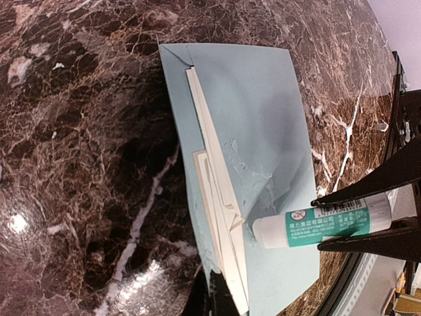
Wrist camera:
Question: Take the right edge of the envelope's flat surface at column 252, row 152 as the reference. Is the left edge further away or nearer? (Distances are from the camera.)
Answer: Nearer

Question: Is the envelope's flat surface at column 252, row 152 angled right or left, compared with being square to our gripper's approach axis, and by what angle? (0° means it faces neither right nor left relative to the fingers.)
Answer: 32 degrees right

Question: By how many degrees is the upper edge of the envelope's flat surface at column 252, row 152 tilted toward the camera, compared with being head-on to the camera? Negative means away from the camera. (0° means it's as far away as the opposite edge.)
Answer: -3

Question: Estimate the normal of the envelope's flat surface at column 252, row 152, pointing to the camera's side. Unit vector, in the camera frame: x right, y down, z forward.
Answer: [0.50, -0.03, -0.86]

